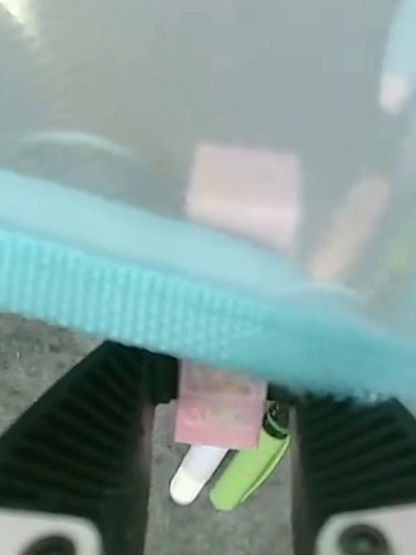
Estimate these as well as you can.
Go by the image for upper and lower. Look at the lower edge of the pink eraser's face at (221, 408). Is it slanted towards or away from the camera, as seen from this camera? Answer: away
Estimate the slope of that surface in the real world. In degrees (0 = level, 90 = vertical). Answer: 8 deg
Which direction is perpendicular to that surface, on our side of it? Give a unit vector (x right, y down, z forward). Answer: [-0.06, 0.34, -0.94]
